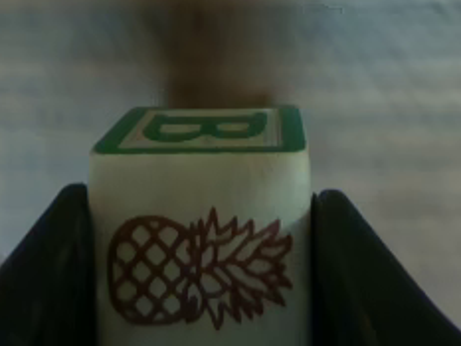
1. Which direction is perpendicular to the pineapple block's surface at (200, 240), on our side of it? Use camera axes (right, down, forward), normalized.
(-0.01, 0.19, -0.98)
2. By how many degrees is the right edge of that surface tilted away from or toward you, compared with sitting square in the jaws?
toward by 1 deg
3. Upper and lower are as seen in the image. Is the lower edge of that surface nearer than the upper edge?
no
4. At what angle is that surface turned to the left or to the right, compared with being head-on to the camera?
left by 3 deg
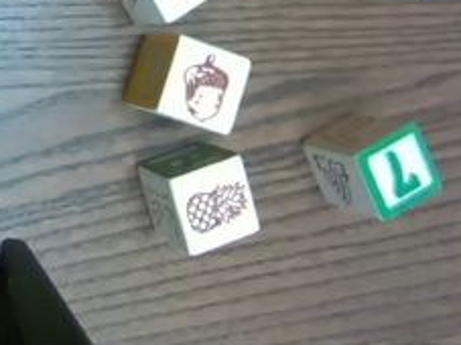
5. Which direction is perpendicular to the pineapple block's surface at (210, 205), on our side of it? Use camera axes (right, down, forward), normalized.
(0.52, 0.18, -0.84)
